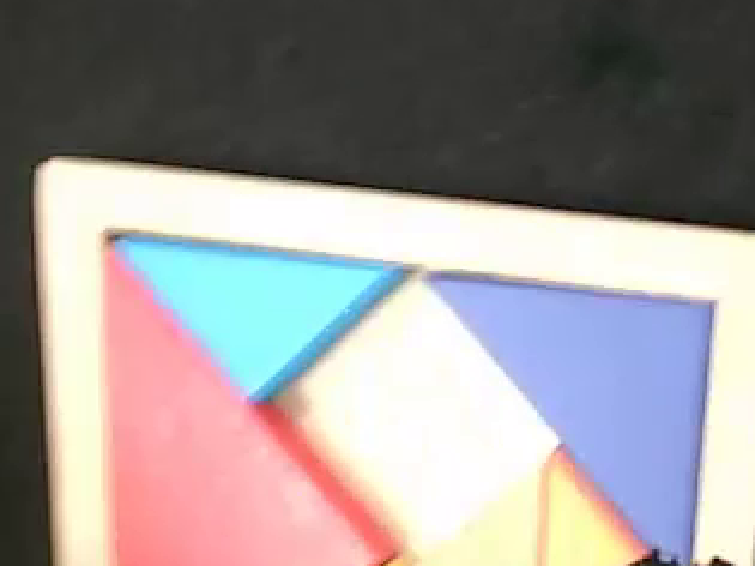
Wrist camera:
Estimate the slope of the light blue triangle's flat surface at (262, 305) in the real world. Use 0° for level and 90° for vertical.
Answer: 3°
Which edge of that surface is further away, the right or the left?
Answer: left
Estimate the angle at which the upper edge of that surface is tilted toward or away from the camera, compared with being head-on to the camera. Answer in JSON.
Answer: {"direction": "toward", "degrees": 3}
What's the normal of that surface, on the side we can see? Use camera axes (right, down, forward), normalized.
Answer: (-0.34, 0.03, -0.94)
